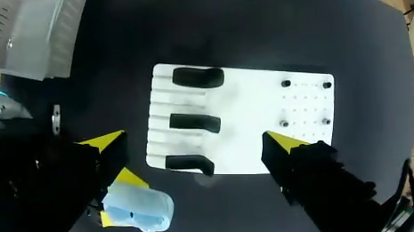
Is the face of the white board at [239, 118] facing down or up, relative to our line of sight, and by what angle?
5 deg down
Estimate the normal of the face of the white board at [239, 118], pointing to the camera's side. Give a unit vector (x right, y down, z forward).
(0.00, 0.06, -1.00)
